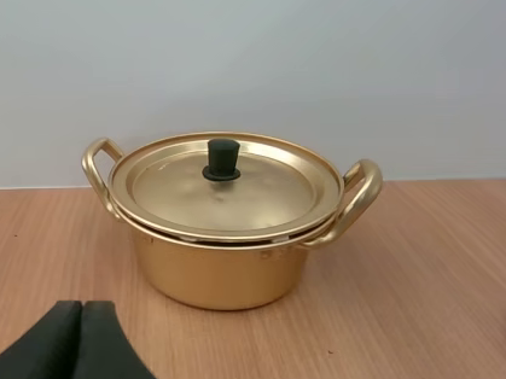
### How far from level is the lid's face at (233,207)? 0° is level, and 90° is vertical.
2°

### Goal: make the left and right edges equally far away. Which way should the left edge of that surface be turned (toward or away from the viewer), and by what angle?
Turn it 4° away from the viewer

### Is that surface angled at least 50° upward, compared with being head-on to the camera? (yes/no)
Yes

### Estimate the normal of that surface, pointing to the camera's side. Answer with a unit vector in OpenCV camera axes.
[0.06, -0.87, -0.49]

